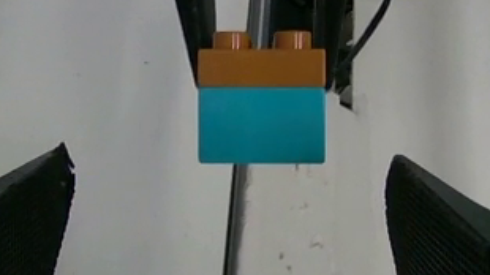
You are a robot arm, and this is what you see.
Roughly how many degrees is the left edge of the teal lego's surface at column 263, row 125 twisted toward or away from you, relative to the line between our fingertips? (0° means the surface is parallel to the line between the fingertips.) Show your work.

Normal (right, down, forward): x=-0.04, y=0.14, z=-0.99
Line between the fingertips: x=1.00, y=0.01, z=-0.01
Result: away by 2°

